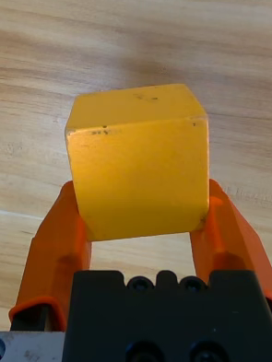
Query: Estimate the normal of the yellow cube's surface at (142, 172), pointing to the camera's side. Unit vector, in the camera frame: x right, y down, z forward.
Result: x=0.04, y=0.45, z=-0.89
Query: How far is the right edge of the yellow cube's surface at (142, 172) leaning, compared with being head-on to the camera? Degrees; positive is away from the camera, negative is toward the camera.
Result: 4
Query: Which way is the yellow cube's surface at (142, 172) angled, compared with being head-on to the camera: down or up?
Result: Down.
